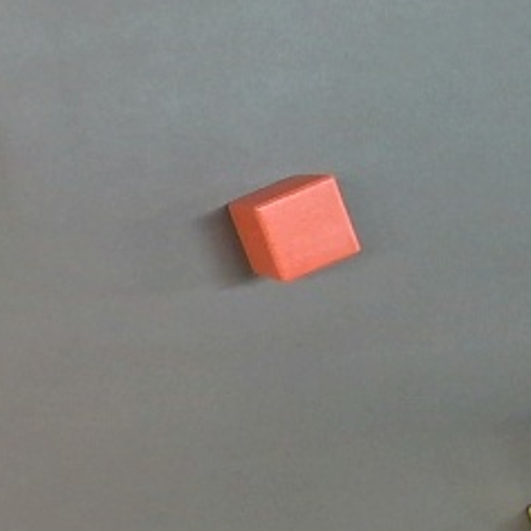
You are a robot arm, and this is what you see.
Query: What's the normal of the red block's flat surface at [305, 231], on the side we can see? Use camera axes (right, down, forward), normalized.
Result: x=0.36, y=0.05, z=-0.93
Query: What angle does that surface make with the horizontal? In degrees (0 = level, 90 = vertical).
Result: 3 deg
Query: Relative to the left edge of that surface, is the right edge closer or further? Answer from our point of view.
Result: further
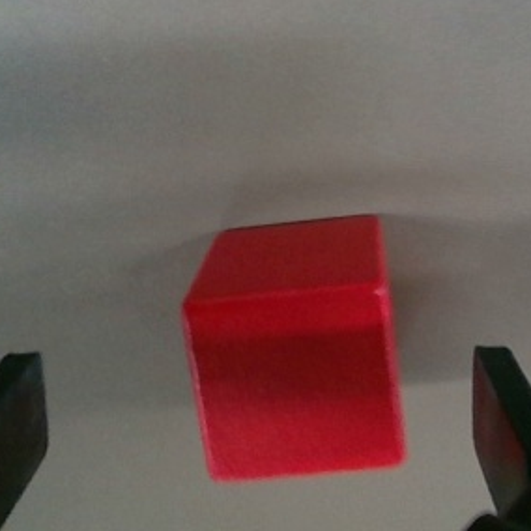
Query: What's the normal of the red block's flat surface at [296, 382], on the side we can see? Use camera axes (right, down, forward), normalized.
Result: x=-0.13, y=0.38, z=-0.92
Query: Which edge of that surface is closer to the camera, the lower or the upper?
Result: the upper edge
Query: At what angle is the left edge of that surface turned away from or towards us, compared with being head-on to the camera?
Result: 6 deg away from us
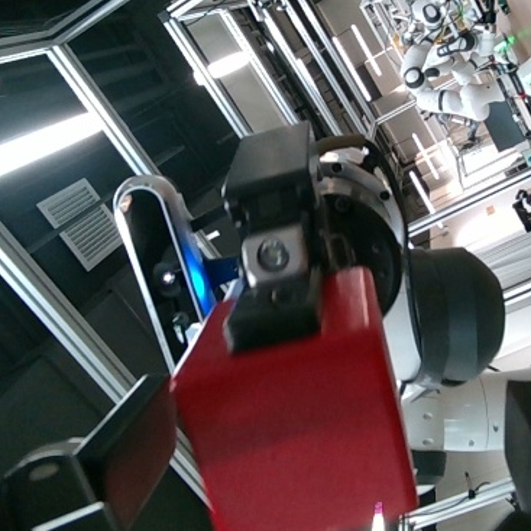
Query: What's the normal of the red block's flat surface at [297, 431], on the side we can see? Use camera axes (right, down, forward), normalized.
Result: x=-0.13, y=0.28, z=-0.95
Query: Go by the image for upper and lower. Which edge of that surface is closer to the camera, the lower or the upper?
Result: the upper edge
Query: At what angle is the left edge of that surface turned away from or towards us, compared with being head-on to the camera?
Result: 4 deg away from us
